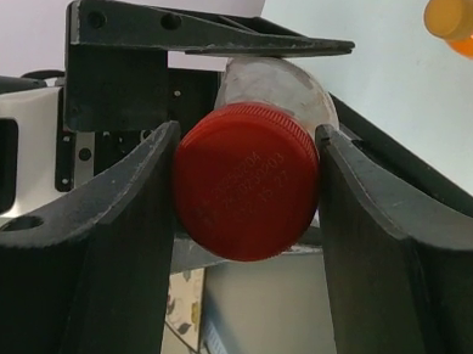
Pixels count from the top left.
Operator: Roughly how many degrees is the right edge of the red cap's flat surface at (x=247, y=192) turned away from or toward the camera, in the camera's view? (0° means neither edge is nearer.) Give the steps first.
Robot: Normal (right, down, forward): x=-0.10, y=0.18, z=-0.98
Result: 5° toward the camera.
